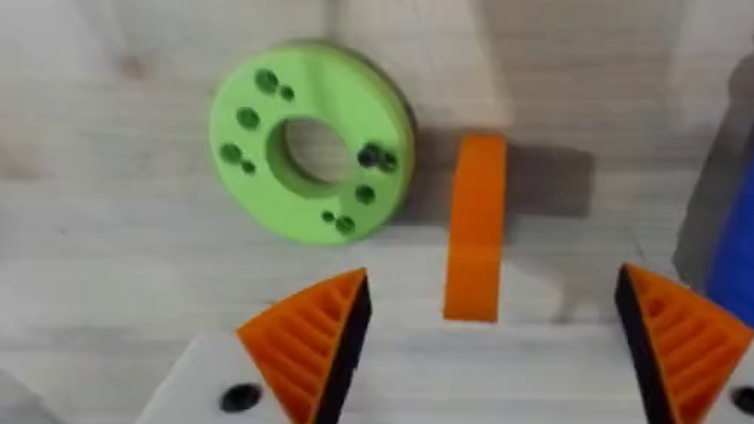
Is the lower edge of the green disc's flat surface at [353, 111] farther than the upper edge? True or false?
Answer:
True.
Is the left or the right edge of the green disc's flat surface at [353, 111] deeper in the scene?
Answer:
Left.
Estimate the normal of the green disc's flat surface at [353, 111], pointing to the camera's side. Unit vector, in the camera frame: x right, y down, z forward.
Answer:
[-0.21, 0.44, -0.87]
